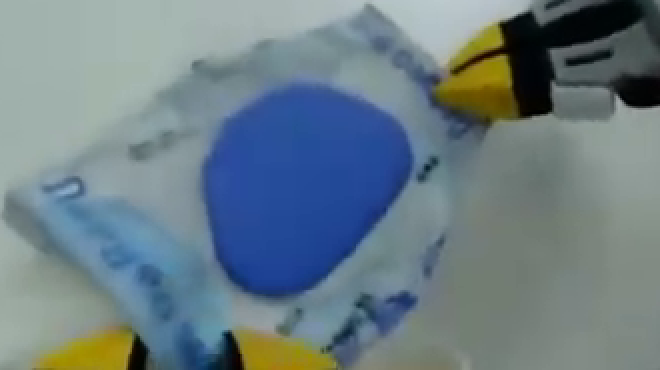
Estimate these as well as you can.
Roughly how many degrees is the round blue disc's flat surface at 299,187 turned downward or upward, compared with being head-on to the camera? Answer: Up by 26°
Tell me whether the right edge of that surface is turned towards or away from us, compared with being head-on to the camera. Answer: Away
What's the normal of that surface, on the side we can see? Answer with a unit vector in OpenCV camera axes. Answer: (0.47, -0.41, -0.78)
